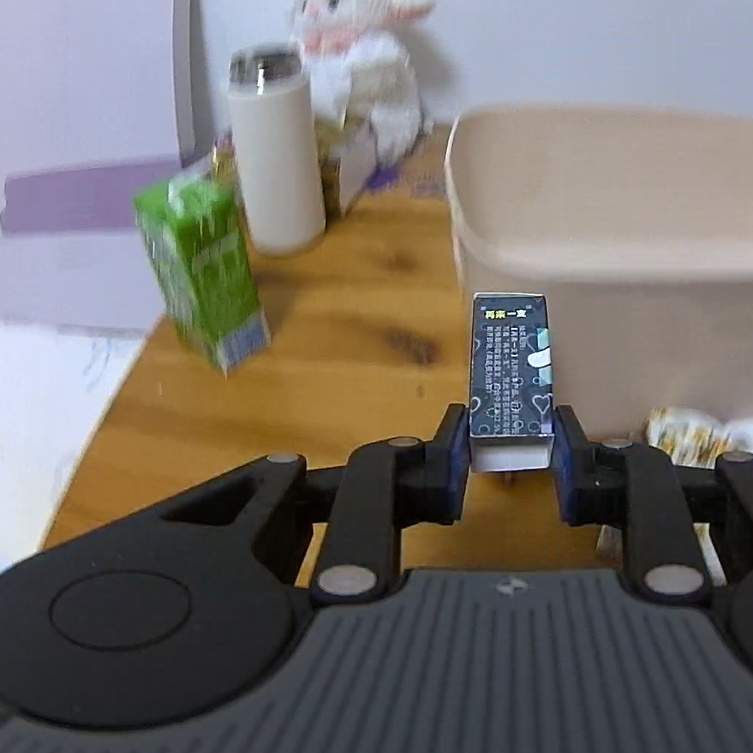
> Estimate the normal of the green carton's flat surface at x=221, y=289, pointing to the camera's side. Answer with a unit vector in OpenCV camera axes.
x=0.72, y=0.43, z=-0.55
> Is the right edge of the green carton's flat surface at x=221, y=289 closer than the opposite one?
No.
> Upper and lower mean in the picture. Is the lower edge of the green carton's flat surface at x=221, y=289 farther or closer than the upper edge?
Farther.
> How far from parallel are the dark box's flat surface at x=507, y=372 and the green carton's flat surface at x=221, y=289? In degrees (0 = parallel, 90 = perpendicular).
85°.
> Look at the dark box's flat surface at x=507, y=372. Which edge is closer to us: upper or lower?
The lower edge.
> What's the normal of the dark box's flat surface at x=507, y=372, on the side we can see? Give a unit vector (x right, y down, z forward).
x=-0.18, y=-0.54, z=-0.82
